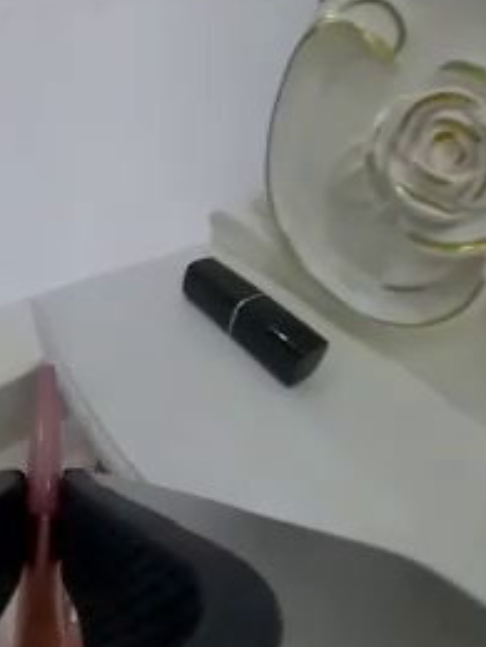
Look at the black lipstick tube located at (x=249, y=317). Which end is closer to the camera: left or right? right
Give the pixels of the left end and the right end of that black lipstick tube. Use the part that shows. (x=188, y=266) and (x=312, y=373)
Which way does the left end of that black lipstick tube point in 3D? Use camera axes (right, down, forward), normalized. (-0.68, -0.61, 0.40)
